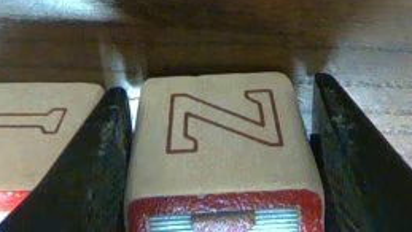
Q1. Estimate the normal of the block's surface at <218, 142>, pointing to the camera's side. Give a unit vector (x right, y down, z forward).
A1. (-0.04, -0.77, -0.63)

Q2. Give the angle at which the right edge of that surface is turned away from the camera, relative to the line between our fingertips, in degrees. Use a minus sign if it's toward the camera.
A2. -2

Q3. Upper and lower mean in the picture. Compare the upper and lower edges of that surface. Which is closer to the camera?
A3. The lower edge.

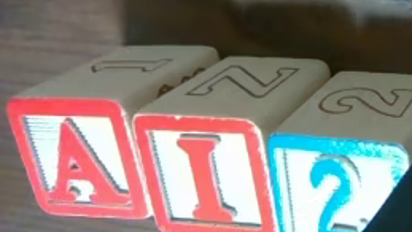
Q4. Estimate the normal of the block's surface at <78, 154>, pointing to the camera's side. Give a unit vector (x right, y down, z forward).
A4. (-0.59, 0.44, -0.67)

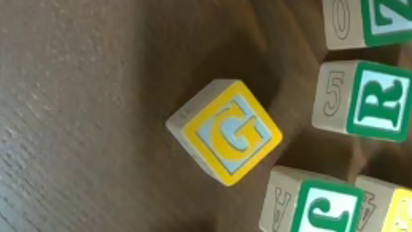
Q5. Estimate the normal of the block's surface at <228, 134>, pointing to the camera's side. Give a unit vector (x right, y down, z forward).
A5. (0.26, 0.08, -0.96)

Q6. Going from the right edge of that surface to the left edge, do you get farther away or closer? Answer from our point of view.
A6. Closer.

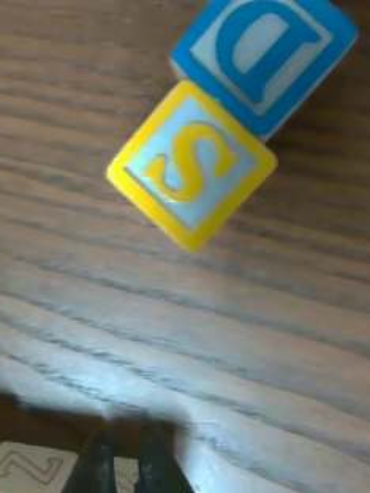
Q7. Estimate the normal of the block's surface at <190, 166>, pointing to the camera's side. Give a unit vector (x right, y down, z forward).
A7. (-0.09, 0.08, -0.99)

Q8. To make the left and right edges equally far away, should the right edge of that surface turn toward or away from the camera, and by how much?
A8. Turn it 5 deg away from the camera.

